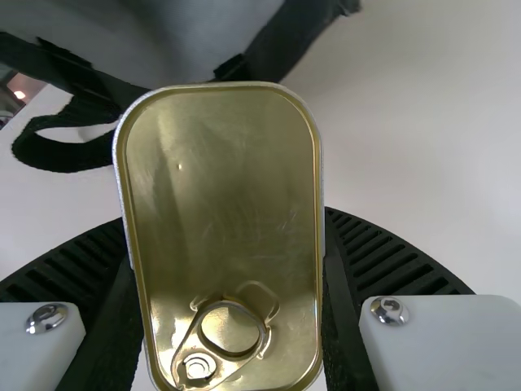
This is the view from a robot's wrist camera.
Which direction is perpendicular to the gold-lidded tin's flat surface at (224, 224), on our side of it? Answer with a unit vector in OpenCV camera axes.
x=0.08, y=0.11, z=-0.99

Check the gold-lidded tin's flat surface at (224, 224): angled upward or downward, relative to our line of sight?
down

